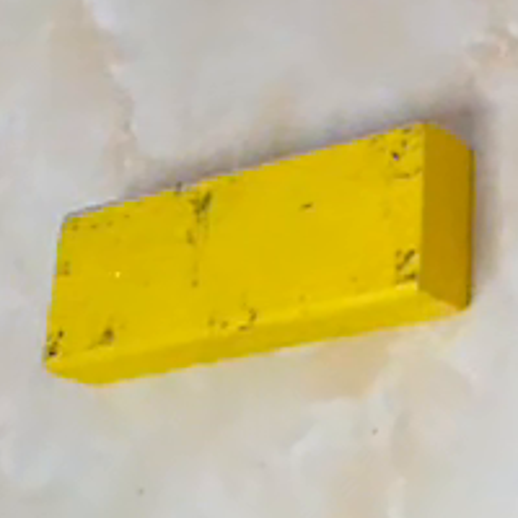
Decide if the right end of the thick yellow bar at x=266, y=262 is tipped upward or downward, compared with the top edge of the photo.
up
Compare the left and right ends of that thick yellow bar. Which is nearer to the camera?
right
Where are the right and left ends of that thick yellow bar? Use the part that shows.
x=480, y=214 and x=40, y=313
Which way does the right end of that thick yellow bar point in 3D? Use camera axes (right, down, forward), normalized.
x=0.76, y=-0.15, z=-0.63
